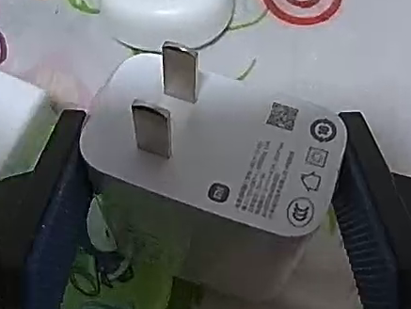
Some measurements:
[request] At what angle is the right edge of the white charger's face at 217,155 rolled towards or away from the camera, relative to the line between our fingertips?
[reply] Towards the camera by 1 degree.
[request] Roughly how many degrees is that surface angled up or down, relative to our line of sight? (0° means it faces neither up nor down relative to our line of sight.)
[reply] Up by 23 degrees.
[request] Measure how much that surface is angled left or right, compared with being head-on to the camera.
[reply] Left by 1 degree.
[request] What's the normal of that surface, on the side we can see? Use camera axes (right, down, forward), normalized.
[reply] x=-0.03, y=-0.39, z=-0.92
